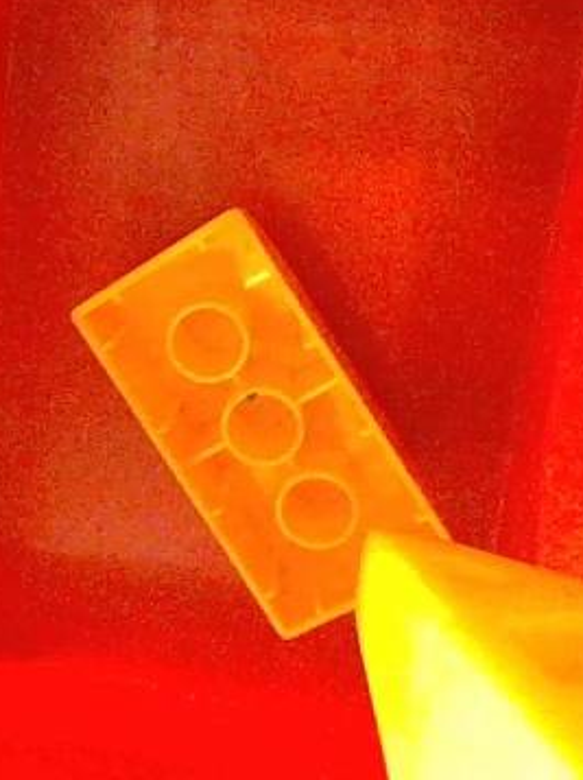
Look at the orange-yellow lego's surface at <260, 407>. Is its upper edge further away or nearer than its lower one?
nearer
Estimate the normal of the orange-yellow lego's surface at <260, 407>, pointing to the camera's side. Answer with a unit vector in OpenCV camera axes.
[0.00, 0.31, -0.95]
